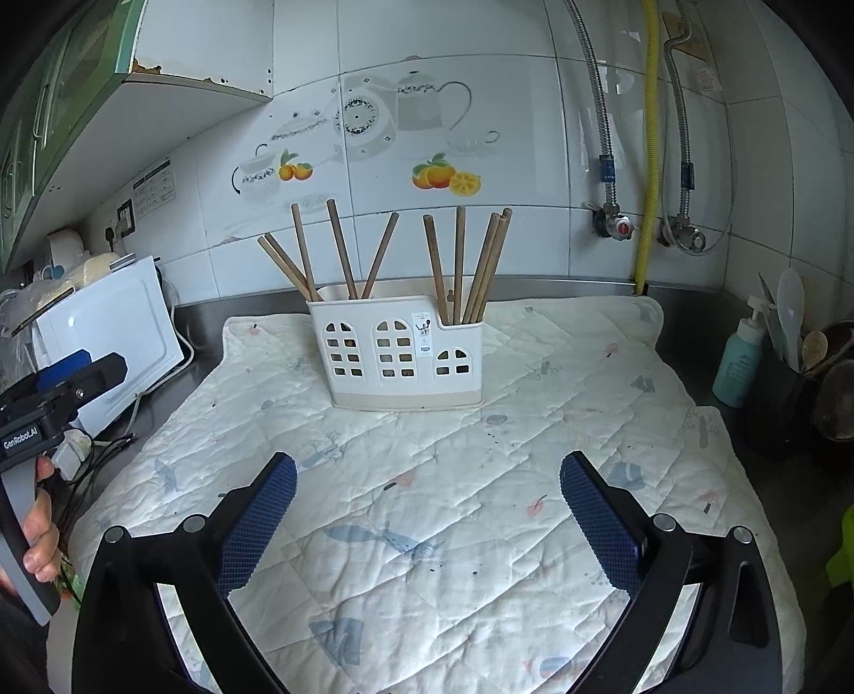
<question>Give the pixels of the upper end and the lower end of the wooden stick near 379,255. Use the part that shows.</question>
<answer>396,212 and 364,299</answer>
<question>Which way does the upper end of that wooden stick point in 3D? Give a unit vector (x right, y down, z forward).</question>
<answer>x=0.38, y=-0.78, z=-0.50</answer>
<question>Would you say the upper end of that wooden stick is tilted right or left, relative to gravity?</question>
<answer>Right</answer>
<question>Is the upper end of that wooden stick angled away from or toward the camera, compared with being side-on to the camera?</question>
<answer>Toward the camera</answer>
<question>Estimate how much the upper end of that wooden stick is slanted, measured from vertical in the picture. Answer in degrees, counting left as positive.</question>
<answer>-20</answer>
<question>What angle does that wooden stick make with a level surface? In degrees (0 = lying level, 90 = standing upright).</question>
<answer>62°</answer>
